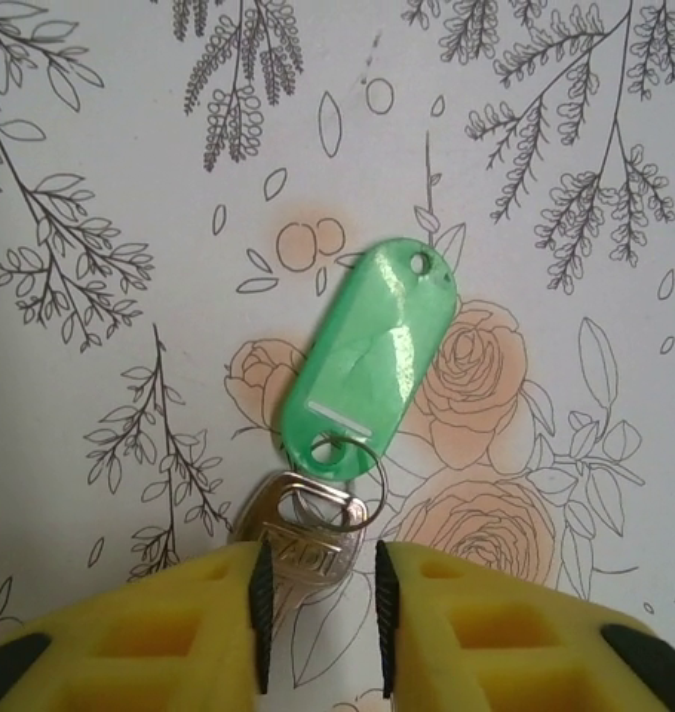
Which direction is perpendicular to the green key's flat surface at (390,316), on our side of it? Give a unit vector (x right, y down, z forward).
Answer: (0.27, 0.01, -0.96)
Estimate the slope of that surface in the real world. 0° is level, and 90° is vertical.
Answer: 5°
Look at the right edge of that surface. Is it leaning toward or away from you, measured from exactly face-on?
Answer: away from me
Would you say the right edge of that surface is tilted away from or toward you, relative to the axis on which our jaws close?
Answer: away from me
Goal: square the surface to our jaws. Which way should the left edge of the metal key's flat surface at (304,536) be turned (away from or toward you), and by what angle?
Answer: turn it 16° away from me
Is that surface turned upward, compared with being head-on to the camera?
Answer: no
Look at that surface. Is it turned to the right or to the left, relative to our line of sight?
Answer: to the right
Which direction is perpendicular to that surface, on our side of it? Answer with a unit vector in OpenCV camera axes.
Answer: (0.31, 0.10, -0.95)
